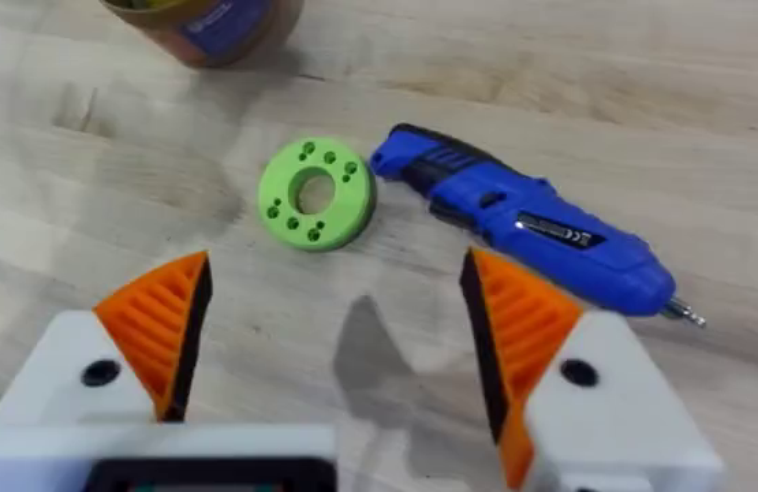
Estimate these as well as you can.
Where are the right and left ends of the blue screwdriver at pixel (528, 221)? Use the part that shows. (703, 328) and (385, 134)
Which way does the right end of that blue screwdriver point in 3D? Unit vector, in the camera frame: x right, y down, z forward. x=0.78, y=0.56, z=-0.27
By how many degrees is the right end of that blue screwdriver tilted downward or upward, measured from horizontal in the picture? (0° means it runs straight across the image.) 31 degrees down
